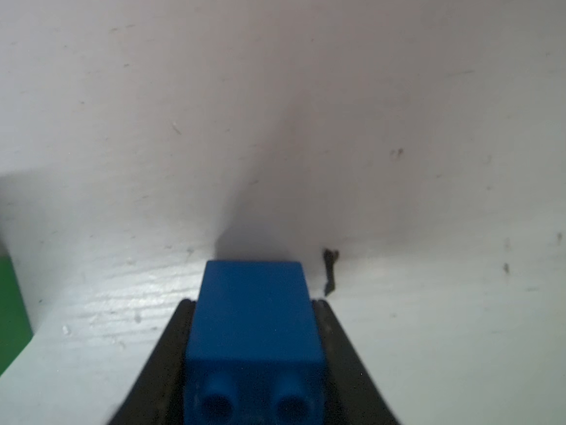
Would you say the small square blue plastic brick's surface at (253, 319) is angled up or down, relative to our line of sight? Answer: Up.
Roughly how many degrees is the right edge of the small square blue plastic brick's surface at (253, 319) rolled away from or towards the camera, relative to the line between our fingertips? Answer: 0 deg.
